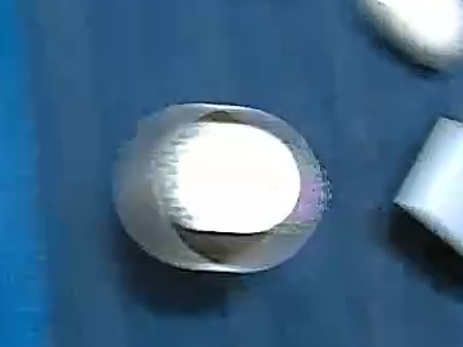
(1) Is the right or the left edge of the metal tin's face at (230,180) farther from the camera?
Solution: the right edge
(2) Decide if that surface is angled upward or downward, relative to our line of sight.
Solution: up
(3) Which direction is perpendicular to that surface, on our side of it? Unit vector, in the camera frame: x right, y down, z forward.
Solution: x=0.16, y=-0.30, z=-0.94
